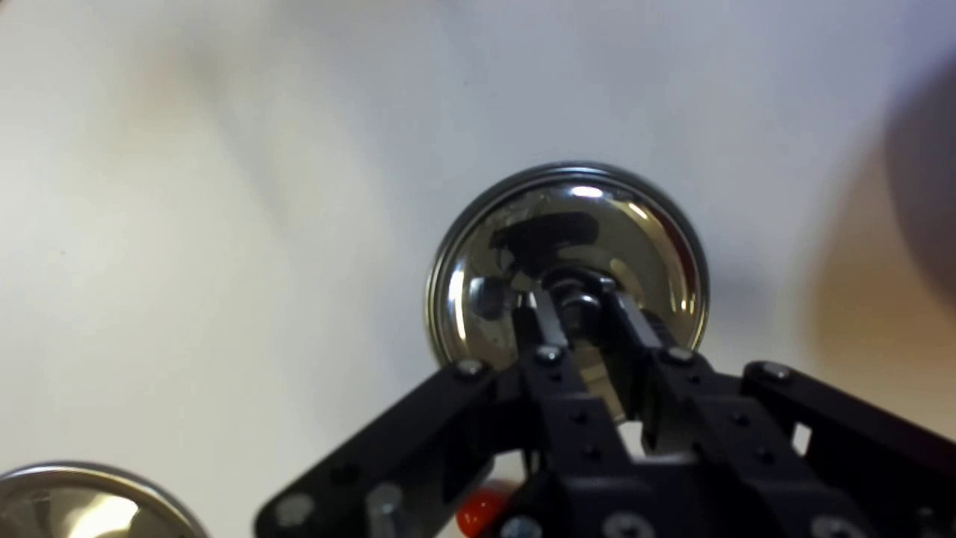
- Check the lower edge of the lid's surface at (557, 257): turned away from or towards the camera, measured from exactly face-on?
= Away from the camera.
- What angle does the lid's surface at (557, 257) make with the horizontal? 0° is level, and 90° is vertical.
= 2°.
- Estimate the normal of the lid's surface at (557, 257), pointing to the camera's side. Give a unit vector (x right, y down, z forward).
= [-0.02, 0.20, -0.98]
